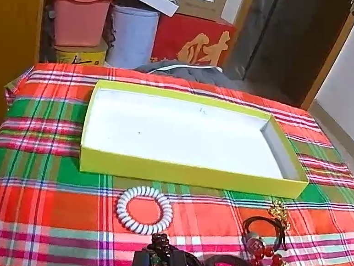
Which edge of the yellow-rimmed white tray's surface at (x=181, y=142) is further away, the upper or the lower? the upper edge
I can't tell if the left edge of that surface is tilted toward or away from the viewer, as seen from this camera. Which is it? toward the viewer
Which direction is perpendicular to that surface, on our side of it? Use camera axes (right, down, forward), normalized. [0.29, -0.77, -0.57]
